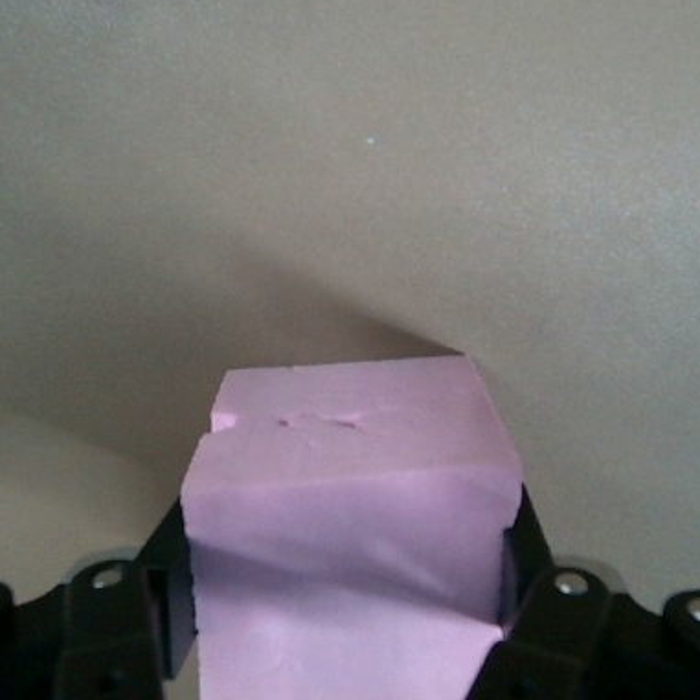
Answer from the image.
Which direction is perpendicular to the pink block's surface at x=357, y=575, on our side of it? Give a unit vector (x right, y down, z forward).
(0.02, 0.29, -0.96)
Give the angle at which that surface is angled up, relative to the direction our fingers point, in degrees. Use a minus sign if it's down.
-5
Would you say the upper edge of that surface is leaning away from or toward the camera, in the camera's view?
Toward.
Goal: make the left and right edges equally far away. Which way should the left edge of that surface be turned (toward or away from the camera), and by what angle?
Turn it 3° away from the camera.
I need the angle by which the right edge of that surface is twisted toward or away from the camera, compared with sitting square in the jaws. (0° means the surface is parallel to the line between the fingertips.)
5° away.
